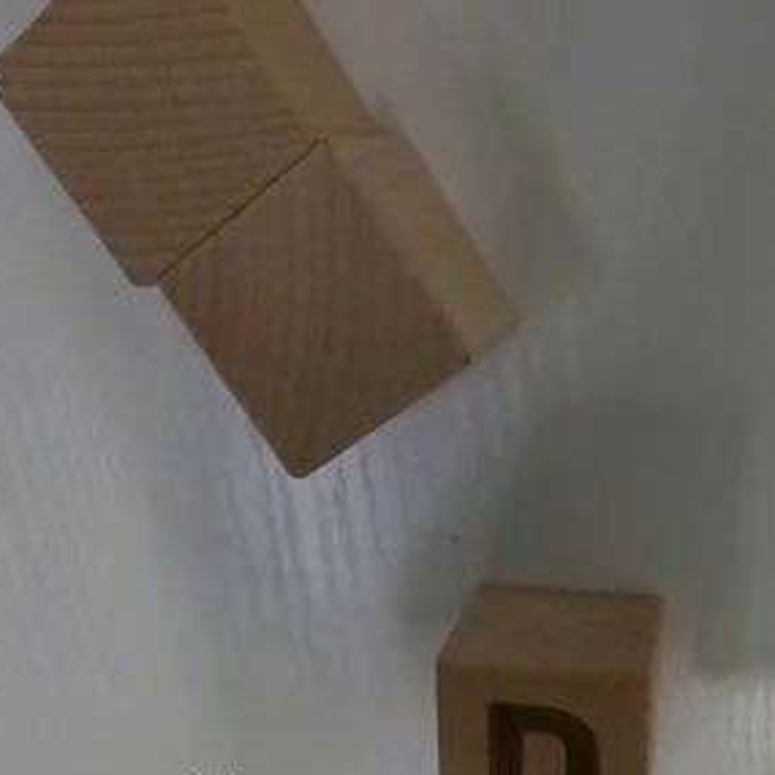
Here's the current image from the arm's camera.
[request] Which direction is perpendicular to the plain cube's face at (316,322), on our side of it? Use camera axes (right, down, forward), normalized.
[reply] x=-0.28, y=0.19, z=-0.94
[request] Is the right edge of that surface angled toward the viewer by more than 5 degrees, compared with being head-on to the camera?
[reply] yes
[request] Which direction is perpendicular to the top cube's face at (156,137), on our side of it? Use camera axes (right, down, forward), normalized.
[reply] x=-0.28, y=0.17, z=-0.94
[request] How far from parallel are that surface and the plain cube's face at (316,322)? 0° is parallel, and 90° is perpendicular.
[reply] 1 degree
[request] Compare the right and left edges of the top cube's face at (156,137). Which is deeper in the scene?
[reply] left
